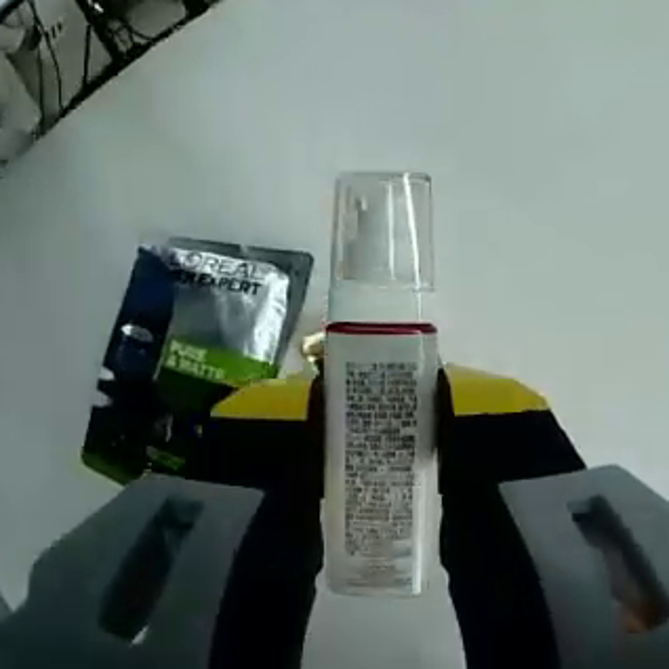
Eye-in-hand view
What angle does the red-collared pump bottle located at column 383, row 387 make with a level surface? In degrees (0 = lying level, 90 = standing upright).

14 degrees.

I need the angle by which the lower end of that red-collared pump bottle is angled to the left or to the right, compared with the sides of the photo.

0 degrees.

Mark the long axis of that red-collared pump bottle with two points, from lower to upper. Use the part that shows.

column 381, row 595 and column 384, row 173

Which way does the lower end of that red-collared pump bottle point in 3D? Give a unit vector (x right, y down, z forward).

[-0.02, 1.00, 0.00]

